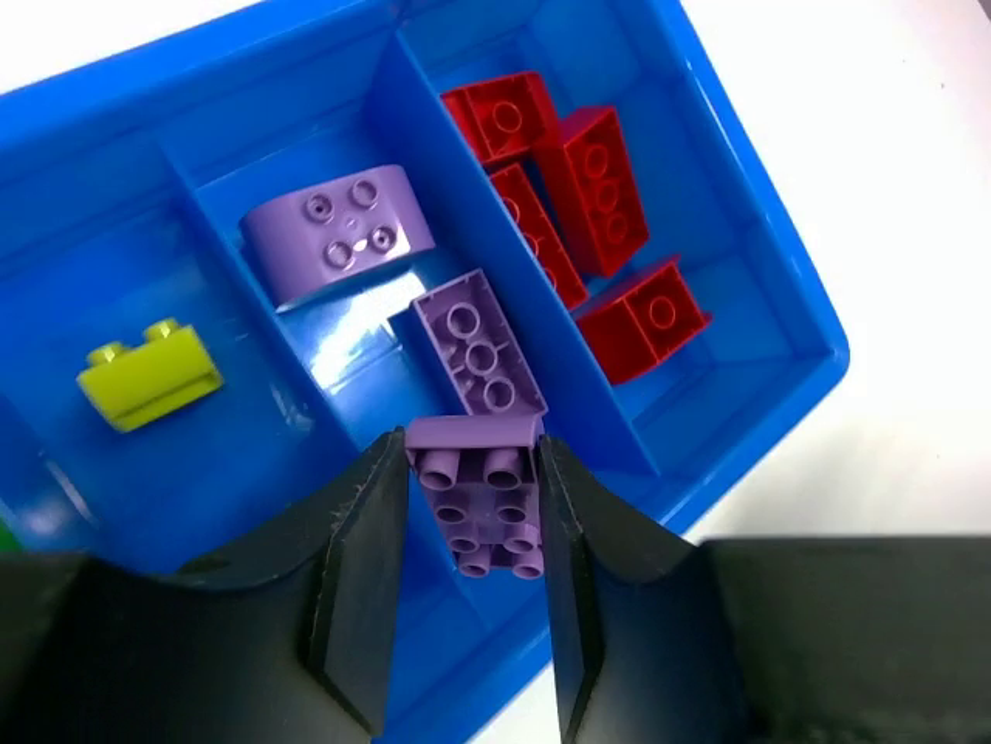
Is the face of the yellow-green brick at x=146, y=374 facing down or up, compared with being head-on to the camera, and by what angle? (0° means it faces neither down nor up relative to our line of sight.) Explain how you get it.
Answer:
Normal (right, down, forward): (0.48, 0.31, -0.82)
Result: 18 degrees down
